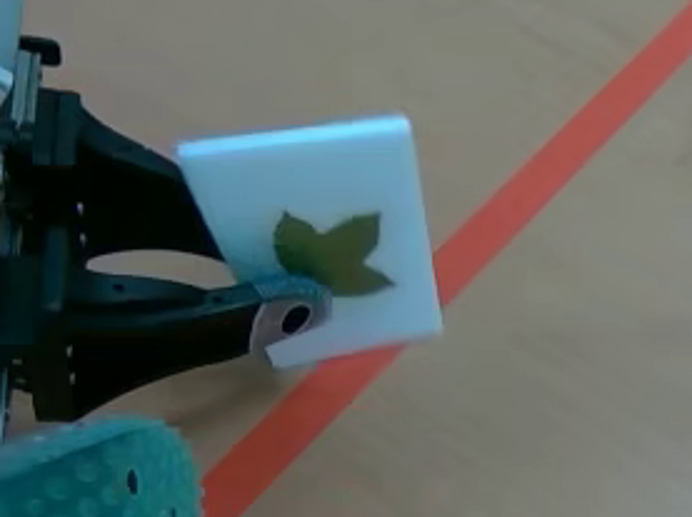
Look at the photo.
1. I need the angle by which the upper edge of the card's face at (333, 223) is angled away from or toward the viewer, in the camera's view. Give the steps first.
Normal (right, down, forward): (0.07, 0.65, -0.76)
Result: 39 deg toward
